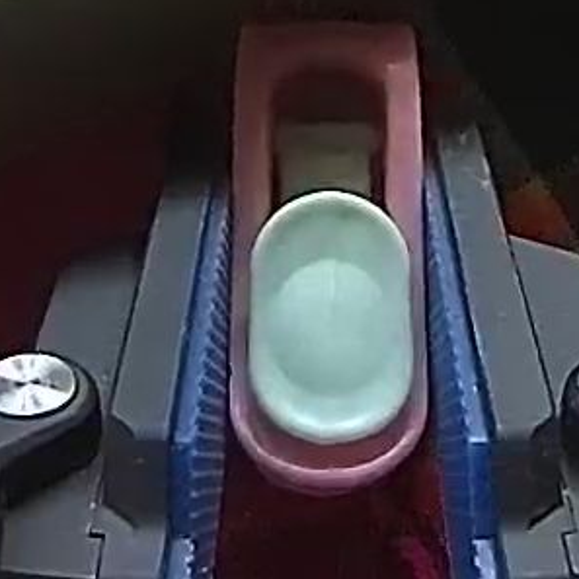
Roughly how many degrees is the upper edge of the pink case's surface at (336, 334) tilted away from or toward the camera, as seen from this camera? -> Away from the camera by 5°.
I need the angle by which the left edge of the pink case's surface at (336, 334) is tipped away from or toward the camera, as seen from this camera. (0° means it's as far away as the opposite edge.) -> Toward the camera by 4°.
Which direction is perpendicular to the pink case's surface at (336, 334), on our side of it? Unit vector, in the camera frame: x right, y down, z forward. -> [0.03, -0.13, -0.99]
